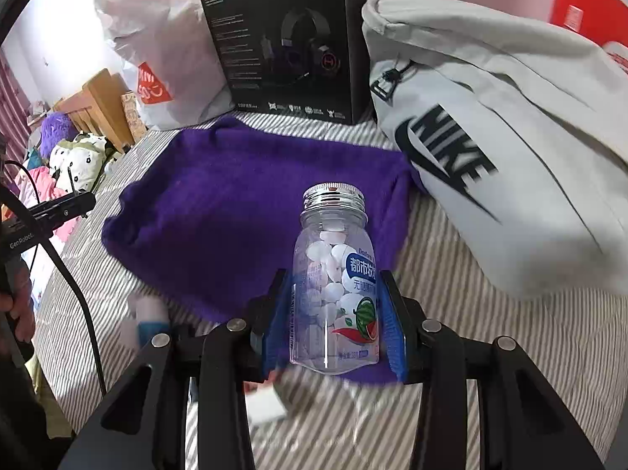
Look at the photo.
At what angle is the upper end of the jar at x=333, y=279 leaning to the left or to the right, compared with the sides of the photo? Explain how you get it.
Ends: upper x=334, y=183; lower x=333, y=374
Result: 0 degrees
